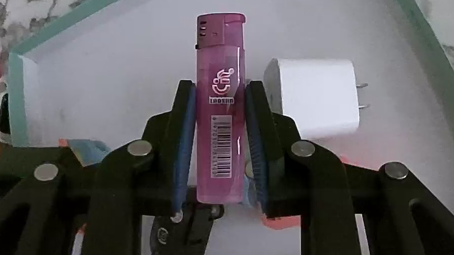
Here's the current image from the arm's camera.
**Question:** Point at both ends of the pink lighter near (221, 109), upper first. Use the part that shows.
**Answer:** (222, 13) and (221, 203)

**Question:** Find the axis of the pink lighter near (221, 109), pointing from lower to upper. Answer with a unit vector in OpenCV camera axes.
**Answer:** [0.00, -0.98, -0.17]

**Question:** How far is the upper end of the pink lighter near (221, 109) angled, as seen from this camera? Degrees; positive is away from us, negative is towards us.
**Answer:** -7

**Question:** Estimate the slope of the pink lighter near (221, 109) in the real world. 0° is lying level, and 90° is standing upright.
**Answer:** 13°

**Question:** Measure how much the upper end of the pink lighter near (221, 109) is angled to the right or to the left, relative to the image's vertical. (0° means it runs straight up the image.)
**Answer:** 0°

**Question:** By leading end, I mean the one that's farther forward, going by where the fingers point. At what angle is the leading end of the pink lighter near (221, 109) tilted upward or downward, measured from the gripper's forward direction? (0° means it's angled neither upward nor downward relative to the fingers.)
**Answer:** 63° up

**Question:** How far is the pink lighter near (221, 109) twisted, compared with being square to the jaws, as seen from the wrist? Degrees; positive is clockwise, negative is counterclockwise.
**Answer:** 0

